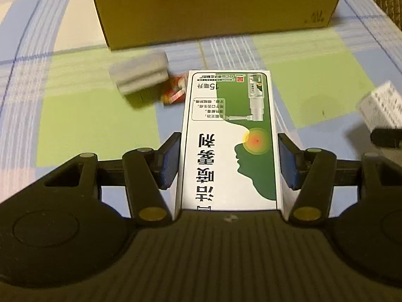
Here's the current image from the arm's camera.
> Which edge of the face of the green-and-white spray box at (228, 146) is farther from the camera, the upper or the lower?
Upper
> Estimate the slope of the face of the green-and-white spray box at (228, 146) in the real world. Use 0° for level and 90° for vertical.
6°
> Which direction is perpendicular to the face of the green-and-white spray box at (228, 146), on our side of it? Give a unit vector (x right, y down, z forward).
(-0.09, -0.38, -0.92)
